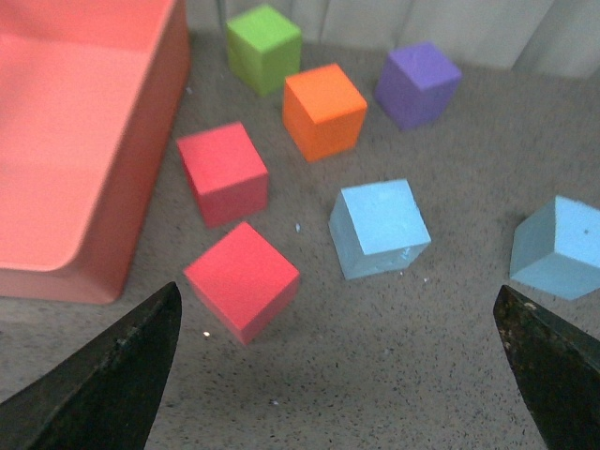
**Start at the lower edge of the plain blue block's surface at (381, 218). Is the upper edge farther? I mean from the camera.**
Yes.

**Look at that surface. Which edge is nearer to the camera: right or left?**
Left.

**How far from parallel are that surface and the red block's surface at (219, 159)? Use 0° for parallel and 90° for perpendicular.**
2°.

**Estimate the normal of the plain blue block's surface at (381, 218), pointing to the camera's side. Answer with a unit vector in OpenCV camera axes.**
x=0.12, y=-0.48, z=-0.87

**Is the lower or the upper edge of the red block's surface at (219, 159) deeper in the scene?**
Upper.

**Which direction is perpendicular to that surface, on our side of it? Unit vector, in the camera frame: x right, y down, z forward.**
x=0.09, y=-0.49, z=-0.87

